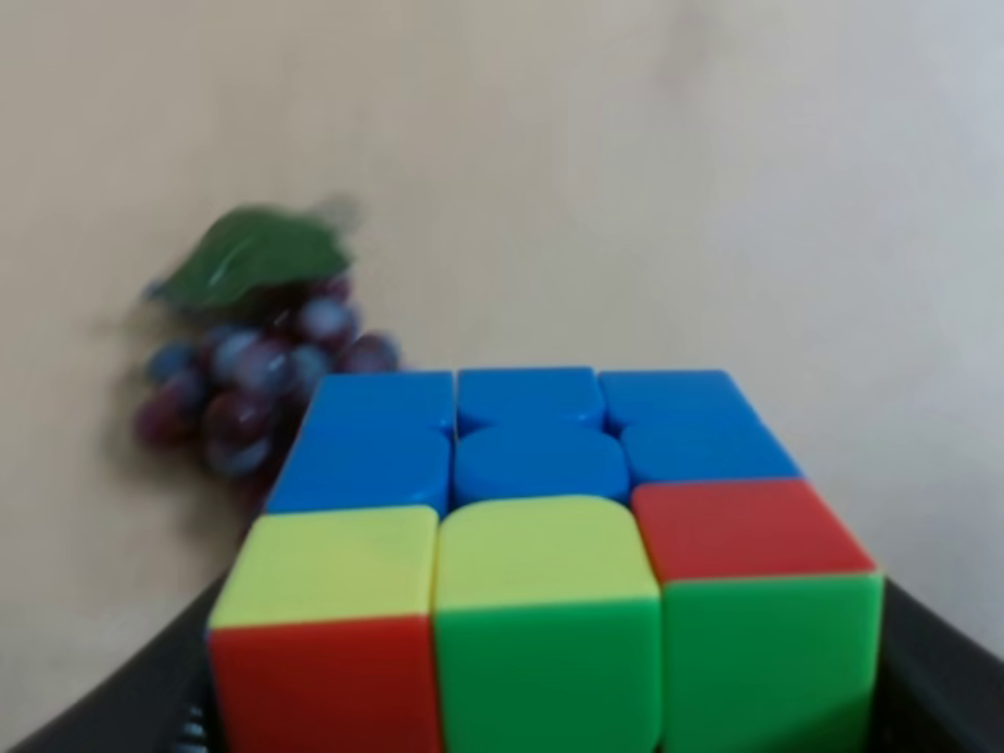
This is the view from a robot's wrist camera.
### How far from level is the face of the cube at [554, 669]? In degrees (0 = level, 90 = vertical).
34°

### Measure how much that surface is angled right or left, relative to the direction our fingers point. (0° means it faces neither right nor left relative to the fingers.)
right by 3°

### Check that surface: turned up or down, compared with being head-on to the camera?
down

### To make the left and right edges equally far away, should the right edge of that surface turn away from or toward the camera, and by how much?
turn it toward the camera by 7°

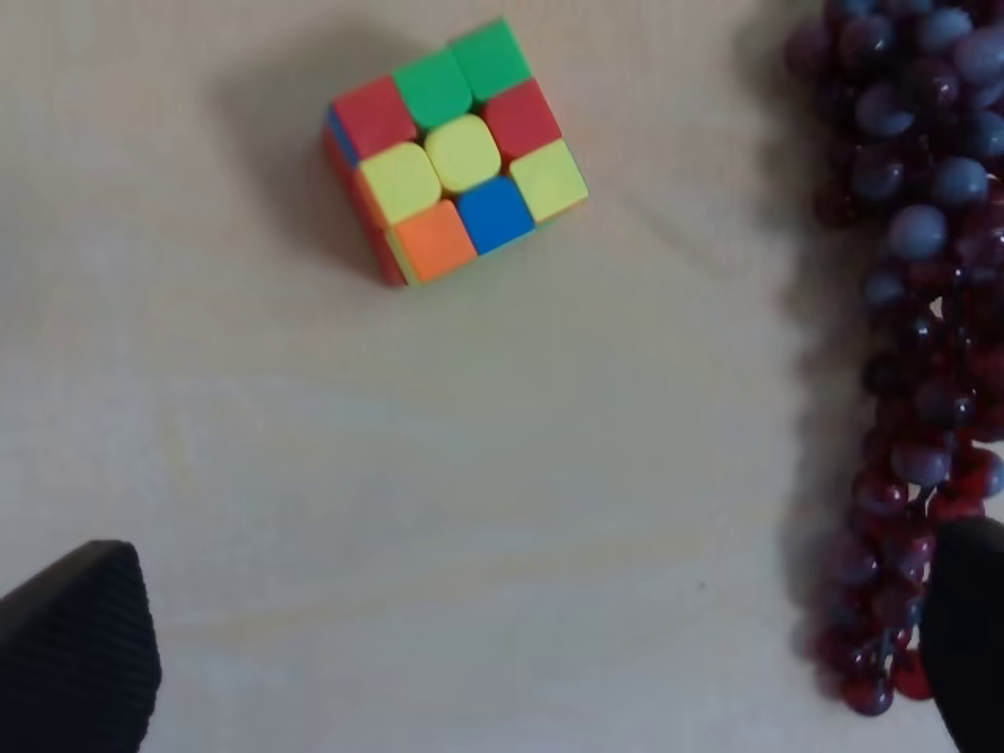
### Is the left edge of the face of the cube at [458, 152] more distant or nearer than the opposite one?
nearer

